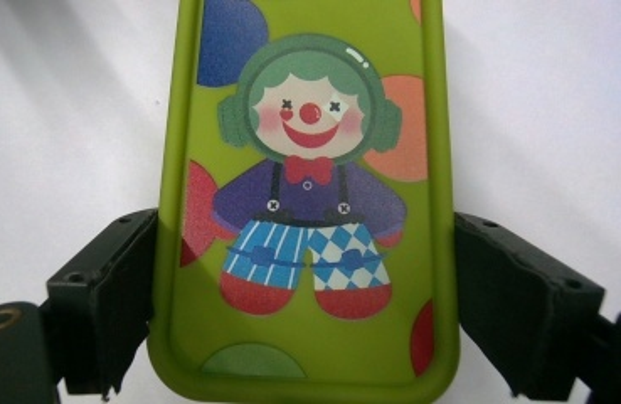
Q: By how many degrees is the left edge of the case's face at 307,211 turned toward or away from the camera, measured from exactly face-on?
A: 5 deg toward the camera
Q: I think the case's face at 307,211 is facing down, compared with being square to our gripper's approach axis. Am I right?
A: no
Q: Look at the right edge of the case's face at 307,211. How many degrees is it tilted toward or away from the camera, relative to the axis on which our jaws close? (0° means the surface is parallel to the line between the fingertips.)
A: 2 deg toward the camera
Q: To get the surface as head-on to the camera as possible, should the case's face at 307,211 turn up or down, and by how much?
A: turn it 10 deg down
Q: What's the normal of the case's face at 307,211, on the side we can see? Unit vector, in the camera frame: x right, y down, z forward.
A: x=0.09, y=-0.19, z=-0.98
